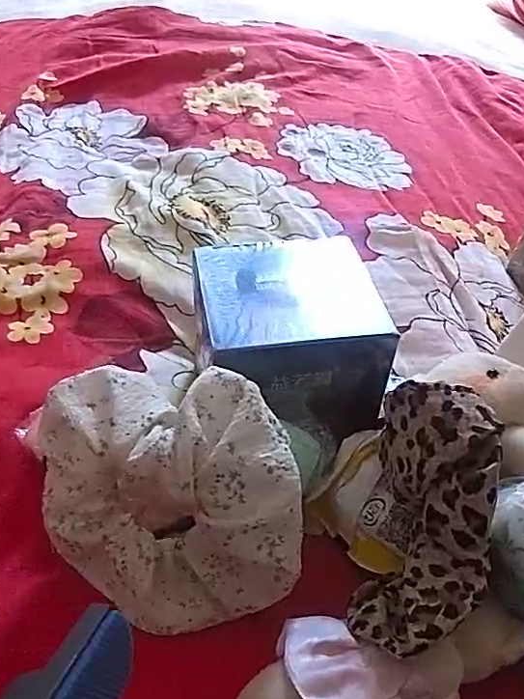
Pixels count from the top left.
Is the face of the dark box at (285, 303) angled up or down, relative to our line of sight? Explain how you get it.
Normal (right, down, forward): [0.04, -0.72, -0.69]
Result: up
